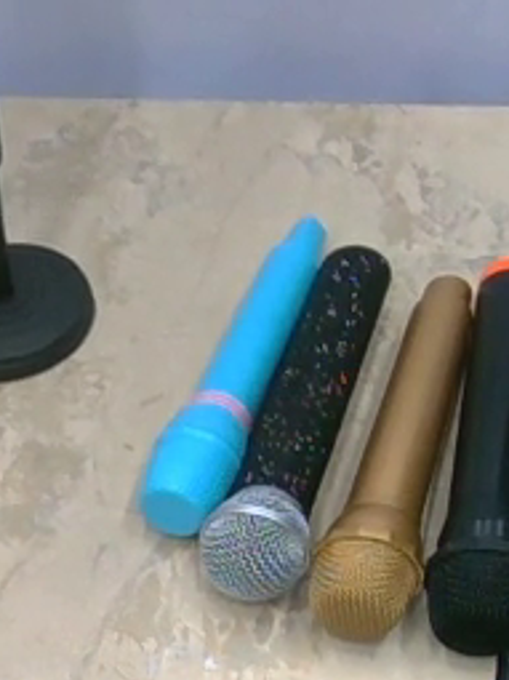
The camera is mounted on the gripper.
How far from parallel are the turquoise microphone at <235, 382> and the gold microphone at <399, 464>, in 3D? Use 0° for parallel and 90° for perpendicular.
2 degrees

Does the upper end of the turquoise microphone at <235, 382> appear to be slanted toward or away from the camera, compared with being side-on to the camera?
away

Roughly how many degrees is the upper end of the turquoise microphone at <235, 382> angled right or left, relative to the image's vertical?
25 degrees right

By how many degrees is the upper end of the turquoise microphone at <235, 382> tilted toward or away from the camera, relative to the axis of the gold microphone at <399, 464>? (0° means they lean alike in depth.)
1 degree toward

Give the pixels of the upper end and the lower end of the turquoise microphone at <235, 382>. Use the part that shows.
<311, 218> and <164, 533>

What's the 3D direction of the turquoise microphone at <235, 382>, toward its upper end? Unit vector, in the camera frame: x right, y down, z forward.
(0.26, -0.60, 0.76)

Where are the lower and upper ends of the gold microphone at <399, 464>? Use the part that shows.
<345, 638> and <456, 278>

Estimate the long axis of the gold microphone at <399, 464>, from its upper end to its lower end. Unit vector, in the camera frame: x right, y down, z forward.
(-0.24, 0.59, -0.77)

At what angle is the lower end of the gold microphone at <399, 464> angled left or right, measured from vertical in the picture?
17 degrees left

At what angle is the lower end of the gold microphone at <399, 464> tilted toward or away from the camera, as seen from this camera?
48 degrees toward

